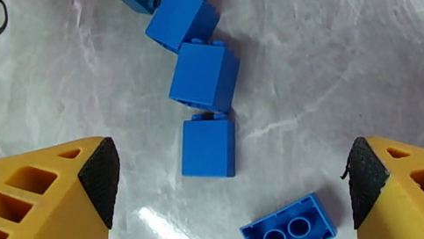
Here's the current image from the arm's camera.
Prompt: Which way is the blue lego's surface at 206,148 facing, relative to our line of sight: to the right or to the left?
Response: To the left

